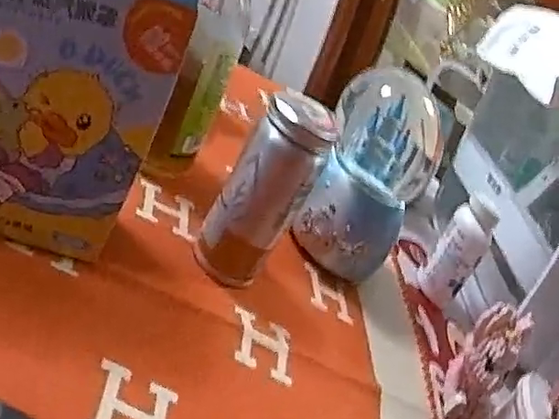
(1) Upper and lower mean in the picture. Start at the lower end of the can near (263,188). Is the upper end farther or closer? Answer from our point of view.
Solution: closer
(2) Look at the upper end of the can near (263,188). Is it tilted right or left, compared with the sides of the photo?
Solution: right
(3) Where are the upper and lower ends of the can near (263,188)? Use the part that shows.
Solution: (305,94) and (213,278)
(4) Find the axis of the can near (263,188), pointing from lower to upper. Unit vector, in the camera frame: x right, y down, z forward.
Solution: (0.48, -0.80, -0.36)
